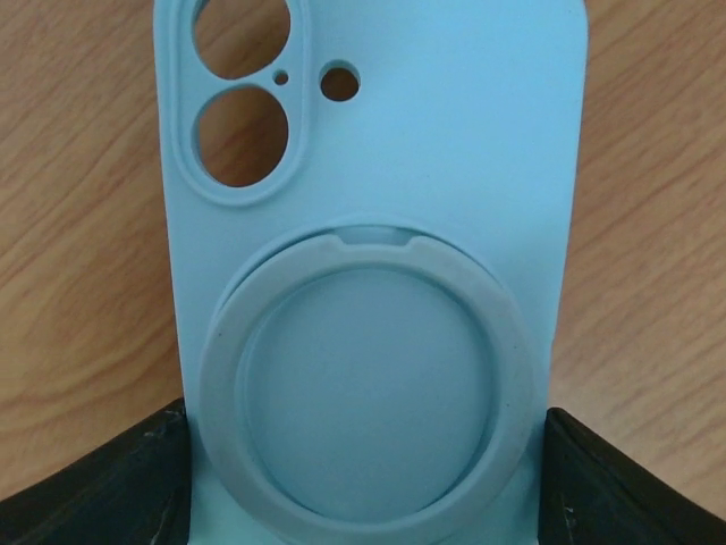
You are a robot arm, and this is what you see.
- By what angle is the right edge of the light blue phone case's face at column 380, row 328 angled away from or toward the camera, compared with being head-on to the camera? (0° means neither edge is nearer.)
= away by 3 degrees
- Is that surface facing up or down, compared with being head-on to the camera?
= down
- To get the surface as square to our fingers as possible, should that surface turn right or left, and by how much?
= turn it left by 2 degrees
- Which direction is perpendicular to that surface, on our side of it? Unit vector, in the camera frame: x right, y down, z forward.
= [0.01, 0.08, -1.00]
